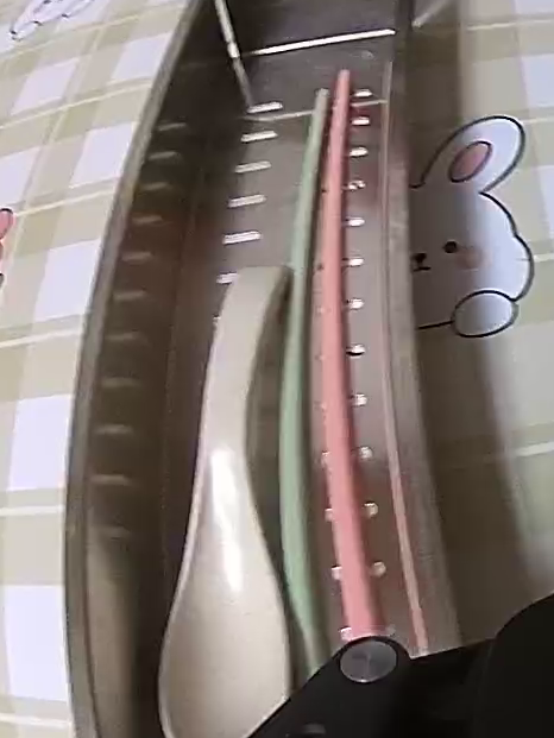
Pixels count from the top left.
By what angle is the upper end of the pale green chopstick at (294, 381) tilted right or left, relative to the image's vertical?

Right by 1°.

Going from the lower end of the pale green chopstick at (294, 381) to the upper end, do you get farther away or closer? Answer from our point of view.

Farther away.

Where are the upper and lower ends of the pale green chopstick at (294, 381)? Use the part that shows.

(325, 89) and (312, 674)

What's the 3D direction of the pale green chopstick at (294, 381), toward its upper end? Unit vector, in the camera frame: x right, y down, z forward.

[0.06, -0.86, 0.50]

